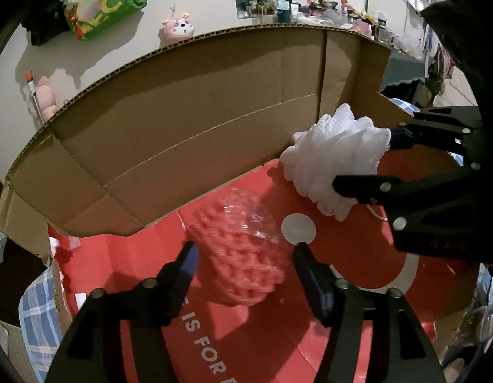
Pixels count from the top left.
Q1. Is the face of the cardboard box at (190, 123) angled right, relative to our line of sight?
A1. Yes

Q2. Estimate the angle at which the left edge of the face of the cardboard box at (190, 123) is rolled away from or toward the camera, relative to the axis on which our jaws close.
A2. 29 degrees toward the camera

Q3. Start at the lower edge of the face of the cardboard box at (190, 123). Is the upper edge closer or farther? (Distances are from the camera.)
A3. Closer

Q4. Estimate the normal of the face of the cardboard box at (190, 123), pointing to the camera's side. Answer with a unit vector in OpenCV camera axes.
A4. (0.49, 0.69, -0.53)

